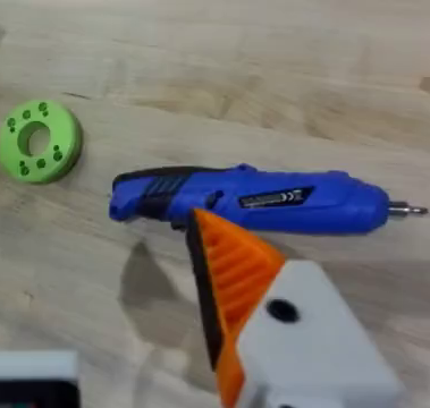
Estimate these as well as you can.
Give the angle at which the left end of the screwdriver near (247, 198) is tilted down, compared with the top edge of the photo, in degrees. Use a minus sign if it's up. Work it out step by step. Ends: left (110, 188); right (427, 212)
Result: -4
